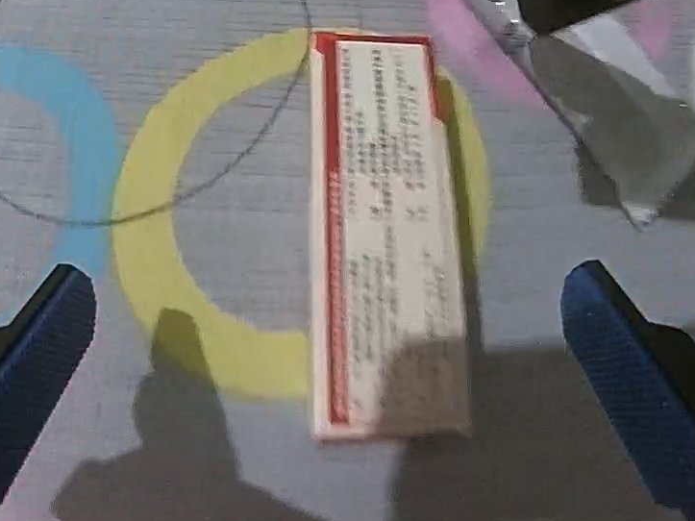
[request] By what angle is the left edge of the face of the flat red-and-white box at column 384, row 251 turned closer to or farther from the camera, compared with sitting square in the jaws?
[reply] Closer by 3°.
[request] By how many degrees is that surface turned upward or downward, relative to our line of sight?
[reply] Up by 16°.
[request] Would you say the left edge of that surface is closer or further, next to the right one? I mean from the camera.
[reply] Closer.
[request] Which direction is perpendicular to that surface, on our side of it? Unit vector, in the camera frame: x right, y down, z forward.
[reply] (0.10, -0.25, -0.96)
